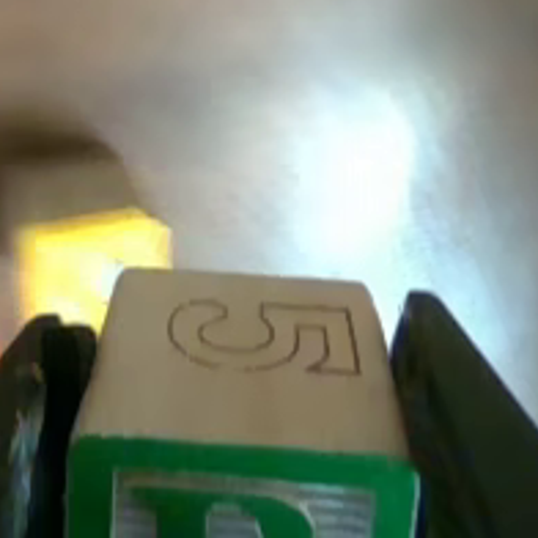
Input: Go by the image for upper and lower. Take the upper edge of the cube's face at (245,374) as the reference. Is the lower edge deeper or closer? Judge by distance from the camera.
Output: Closer.
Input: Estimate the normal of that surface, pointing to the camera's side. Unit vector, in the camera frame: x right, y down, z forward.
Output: [0.10, -0.84, -0.53]
